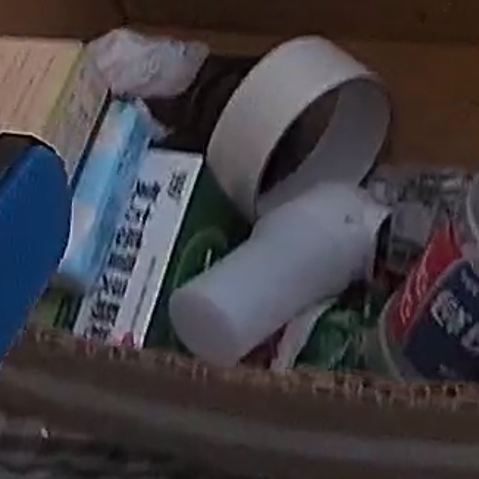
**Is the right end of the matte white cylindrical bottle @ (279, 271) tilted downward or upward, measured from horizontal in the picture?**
upward

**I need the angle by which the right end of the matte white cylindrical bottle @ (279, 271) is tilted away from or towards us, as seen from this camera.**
36° away from us

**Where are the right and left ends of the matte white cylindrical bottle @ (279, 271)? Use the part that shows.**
(373, 193) and (185, 347)

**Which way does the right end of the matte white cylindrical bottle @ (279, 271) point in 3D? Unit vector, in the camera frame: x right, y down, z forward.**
[0.65, -0.50, 0.57]

